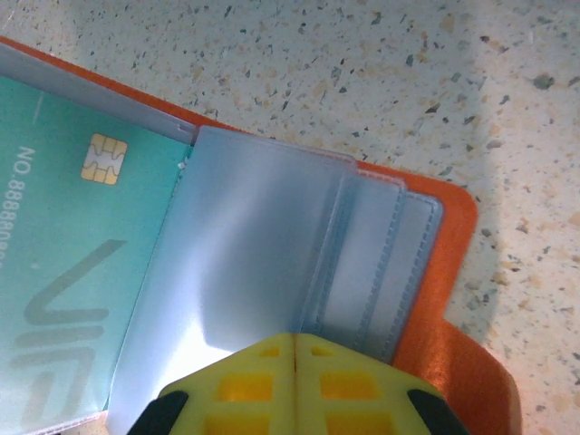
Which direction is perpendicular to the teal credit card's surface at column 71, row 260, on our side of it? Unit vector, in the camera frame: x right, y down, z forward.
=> x=0.77, y=0.33, z=-0.55
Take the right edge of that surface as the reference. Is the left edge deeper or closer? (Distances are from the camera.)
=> closer
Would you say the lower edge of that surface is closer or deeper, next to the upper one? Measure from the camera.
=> deeper
